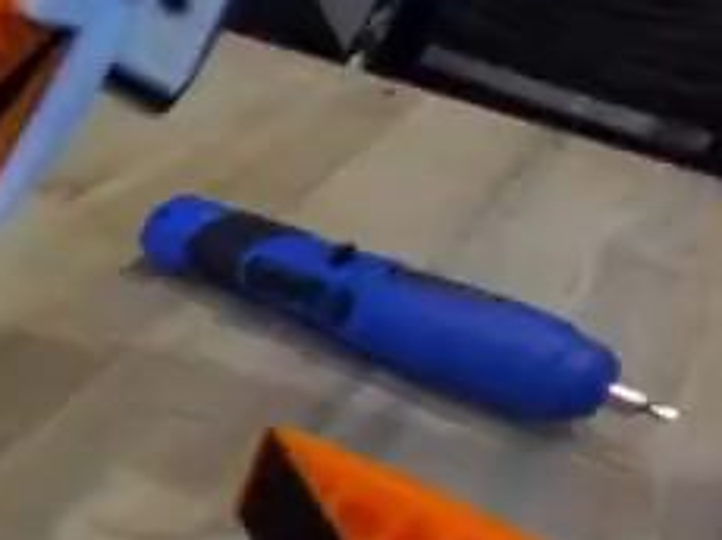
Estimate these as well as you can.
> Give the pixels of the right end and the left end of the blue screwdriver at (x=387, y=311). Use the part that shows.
(x=667, y=429) and (x=153, y=212)
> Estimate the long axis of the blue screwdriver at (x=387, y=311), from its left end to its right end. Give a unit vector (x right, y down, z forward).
(0.88, 0.44, -0.17)
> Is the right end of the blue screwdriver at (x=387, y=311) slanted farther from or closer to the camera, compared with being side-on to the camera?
Closer.
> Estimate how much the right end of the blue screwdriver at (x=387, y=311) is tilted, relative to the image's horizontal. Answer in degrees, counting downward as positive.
23
